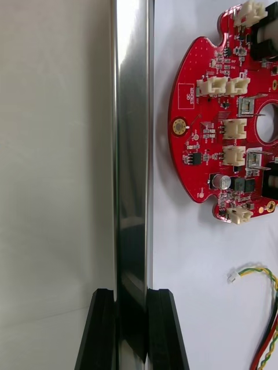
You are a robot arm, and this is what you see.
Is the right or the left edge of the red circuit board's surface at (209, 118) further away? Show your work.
Normal (right, down, forward): x=0.29, y=0.19, z=-0.94
Result: The right edge.

